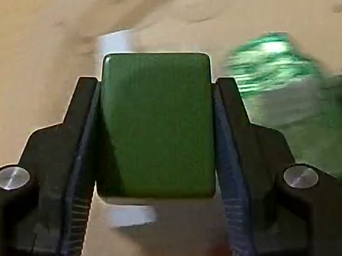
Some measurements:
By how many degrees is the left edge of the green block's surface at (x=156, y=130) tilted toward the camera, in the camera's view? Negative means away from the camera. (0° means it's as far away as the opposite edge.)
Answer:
-2
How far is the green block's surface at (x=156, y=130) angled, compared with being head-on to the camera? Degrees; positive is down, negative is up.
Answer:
-11
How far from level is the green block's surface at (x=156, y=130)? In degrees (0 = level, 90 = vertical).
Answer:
20 deg.
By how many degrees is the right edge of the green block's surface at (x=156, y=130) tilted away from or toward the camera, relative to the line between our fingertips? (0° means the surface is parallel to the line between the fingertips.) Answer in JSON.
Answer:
{"direction": "toward", "degrees": 2}
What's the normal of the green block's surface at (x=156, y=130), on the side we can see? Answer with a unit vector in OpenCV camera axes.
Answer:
(0.00, -0.20, -0.98)
